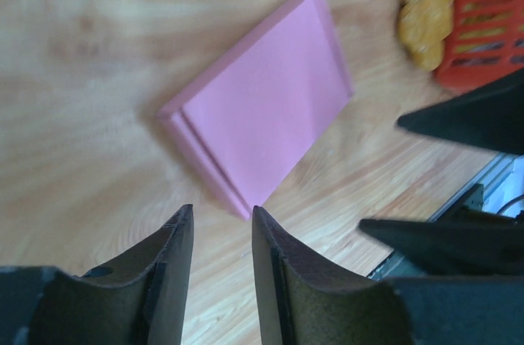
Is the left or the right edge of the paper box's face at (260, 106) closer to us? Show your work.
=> Normal (right, down, forward): x=0.68, y=0.15, z=-0.72
Result: the left edge
